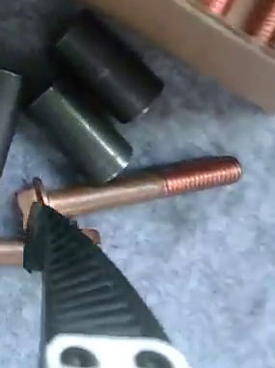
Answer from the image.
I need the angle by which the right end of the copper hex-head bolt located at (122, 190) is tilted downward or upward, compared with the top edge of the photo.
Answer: 11° upward
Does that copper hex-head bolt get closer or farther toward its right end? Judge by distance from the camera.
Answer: farther
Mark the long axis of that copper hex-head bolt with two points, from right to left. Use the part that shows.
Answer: (241, 168) and (18, 210)
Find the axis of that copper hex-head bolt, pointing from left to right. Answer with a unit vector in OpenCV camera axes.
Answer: x=0.91, y=-0.20, z=0.36
